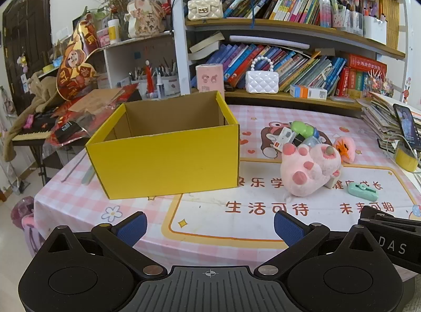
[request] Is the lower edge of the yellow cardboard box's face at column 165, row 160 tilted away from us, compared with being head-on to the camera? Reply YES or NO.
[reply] YES
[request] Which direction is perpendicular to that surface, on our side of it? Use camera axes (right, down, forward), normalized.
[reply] [0.12, 0.53, -0.84]
